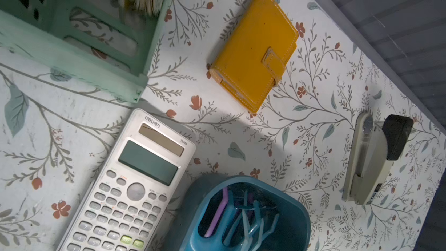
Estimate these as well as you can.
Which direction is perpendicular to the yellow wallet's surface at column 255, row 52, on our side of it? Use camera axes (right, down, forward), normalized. x=0.44, y=-0.01, z=-0.90
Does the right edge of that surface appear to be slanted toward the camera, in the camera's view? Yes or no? No.
